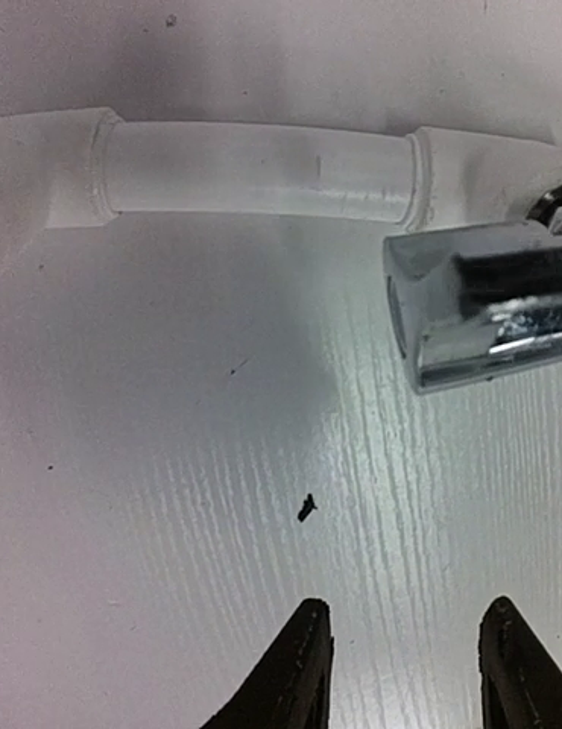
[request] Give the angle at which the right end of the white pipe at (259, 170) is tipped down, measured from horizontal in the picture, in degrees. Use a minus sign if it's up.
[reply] 3
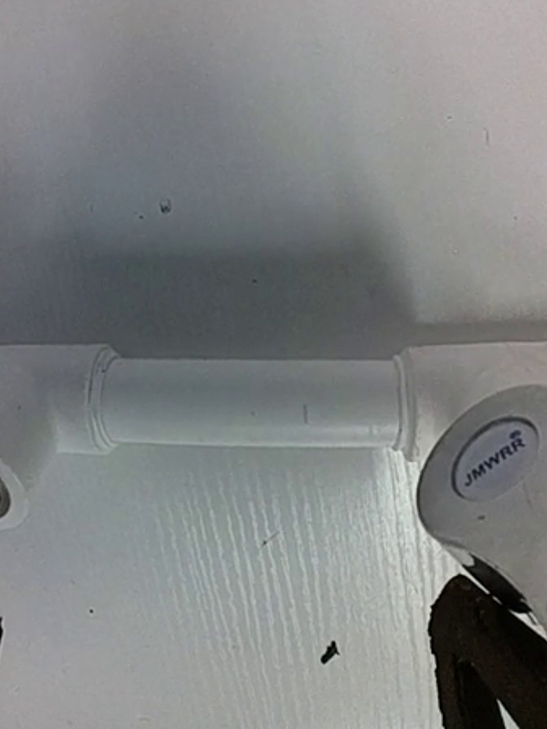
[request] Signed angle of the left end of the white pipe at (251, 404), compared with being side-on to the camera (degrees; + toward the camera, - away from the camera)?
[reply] -6
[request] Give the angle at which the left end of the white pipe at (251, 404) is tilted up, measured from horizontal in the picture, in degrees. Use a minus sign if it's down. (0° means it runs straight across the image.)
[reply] 1
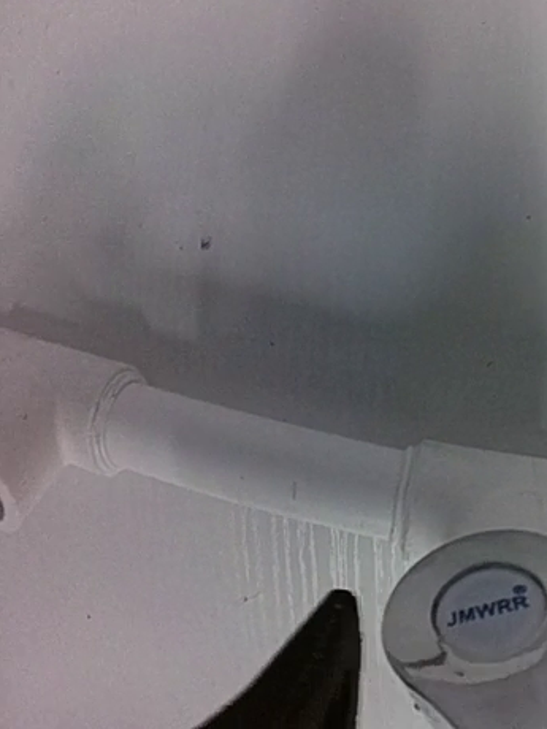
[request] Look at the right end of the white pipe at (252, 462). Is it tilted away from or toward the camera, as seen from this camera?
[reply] Toward
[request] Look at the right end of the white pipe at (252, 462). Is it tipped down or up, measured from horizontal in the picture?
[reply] Down
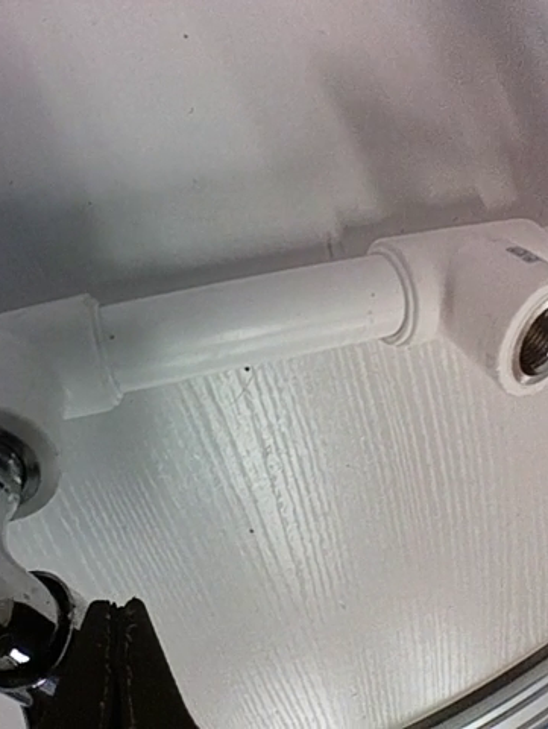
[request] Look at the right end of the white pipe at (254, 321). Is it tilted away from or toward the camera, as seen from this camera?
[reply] Away
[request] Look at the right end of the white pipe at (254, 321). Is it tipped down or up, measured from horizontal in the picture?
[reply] Up
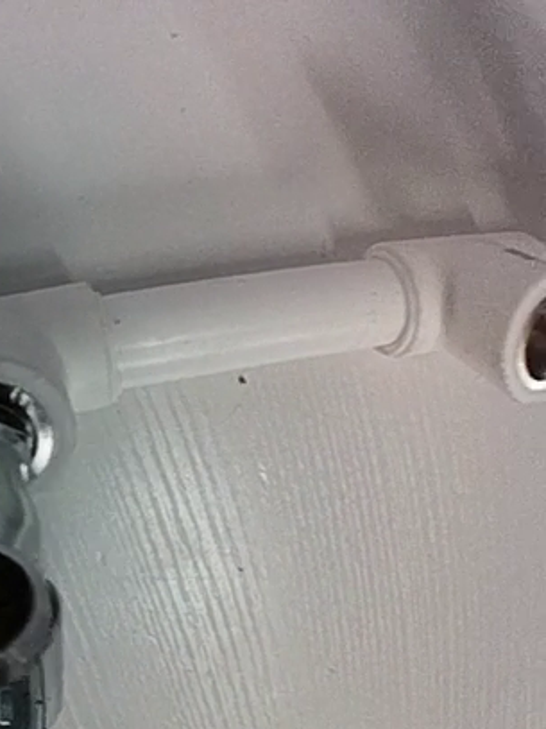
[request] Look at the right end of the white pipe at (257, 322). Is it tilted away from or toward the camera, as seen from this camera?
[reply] Away
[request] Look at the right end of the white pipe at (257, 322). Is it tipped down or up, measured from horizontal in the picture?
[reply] Up
